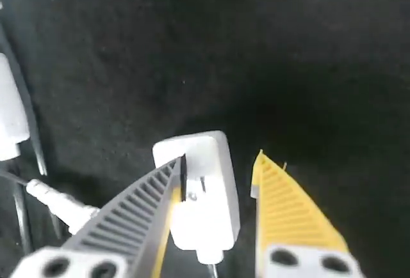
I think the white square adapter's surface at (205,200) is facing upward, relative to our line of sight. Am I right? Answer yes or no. No.
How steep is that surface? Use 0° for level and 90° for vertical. 2 deg.
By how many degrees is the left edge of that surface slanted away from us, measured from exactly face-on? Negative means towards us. 17
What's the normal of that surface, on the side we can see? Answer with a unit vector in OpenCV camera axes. (-0.27, 0.24, -0.93)
